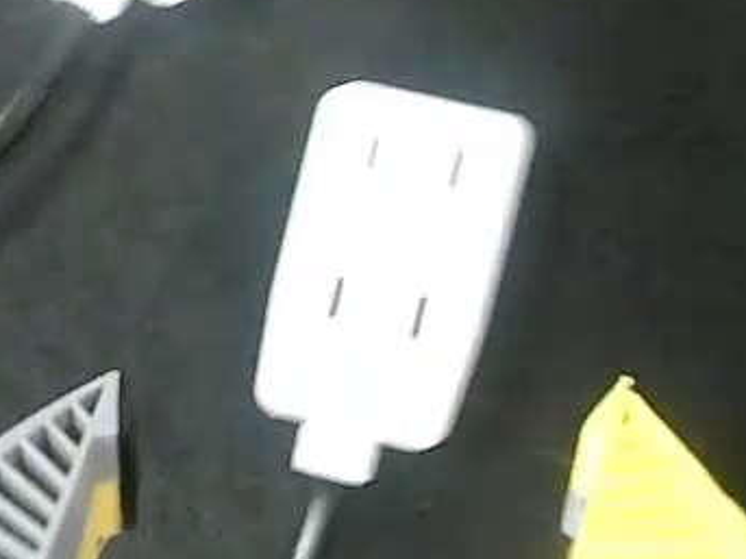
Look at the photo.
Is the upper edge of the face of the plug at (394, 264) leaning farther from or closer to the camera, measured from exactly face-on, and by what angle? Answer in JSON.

{"direction": "farther", "degrees": 4}

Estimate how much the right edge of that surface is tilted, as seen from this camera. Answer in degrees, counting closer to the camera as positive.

-3

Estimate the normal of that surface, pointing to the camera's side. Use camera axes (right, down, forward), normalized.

x=0.03, y=-0.05, z=-1.00

